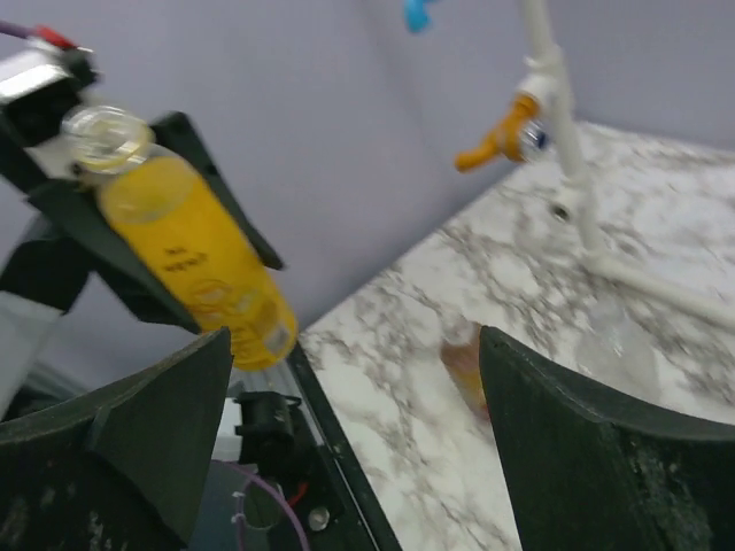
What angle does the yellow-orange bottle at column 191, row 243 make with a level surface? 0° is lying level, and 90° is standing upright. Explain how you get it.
Ends: upper column 77, row 110; lower column 286, row 355
Axis, lower to upper (right, down, forward): x=-0.26, y=-0.60, z=-0.76
Up: x=-0.46, y=-0.65, z=-0.60
Result: 75 degrees

